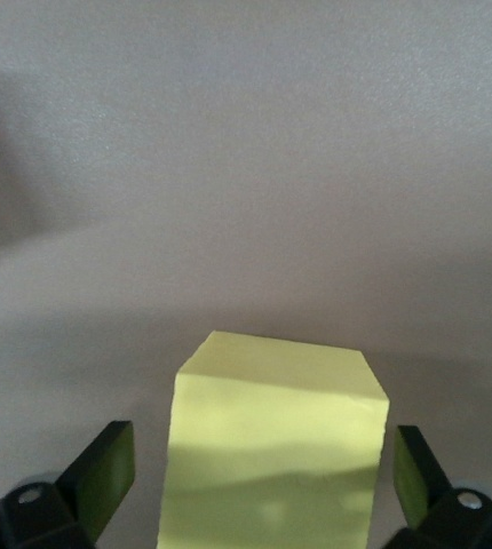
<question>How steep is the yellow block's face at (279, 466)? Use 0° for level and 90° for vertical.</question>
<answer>5°</answer>
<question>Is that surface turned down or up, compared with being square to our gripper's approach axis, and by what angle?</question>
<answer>1° down</answer>
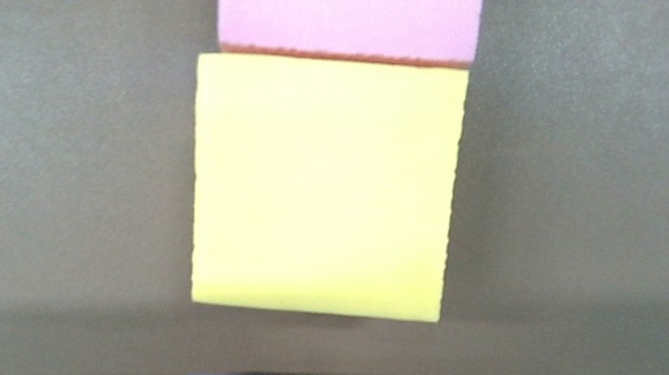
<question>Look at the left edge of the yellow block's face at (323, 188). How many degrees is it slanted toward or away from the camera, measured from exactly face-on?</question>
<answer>3° toward the camera</answer>
